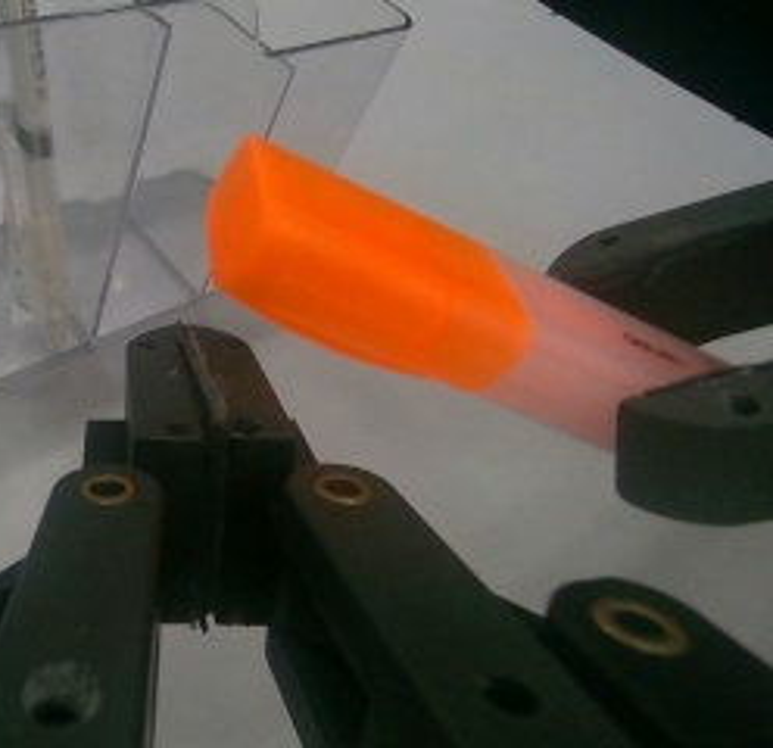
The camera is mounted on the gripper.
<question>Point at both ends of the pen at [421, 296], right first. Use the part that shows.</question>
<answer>[688, 414] and [208, 202]</answer>
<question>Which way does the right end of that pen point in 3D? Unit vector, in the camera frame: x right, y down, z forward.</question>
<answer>[0.77, 0.33, 0.55]</answer>
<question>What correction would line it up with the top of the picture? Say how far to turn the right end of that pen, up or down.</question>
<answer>Turn it 24 degrees up</answer>
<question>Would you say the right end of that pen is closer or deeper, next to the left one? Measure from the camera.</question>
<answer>Deeper</answer>
